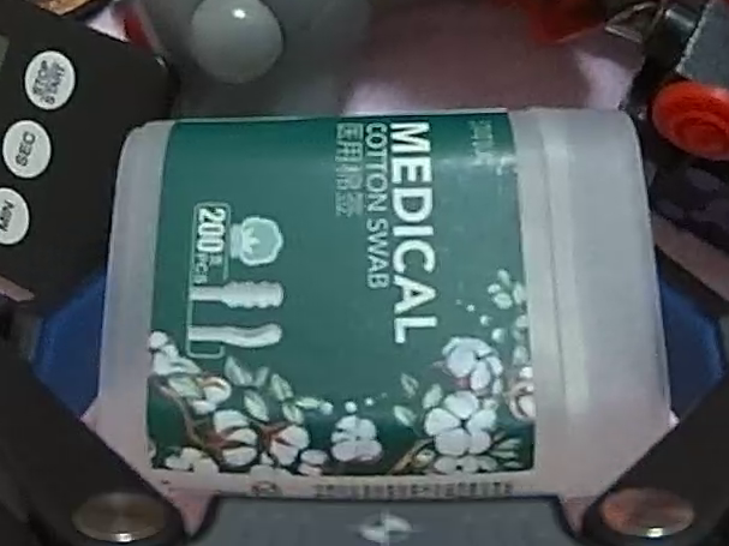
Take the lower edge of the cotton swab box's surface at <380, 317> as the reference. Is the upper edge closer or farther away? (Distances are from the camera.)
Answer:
farther away
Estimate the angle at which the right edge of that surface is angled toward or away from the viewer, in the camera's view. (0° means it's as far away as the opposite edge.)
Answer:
2° toward
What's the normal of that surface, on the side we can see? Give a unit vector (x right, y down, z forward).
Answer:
(-0.05, -0.26, -0.96)
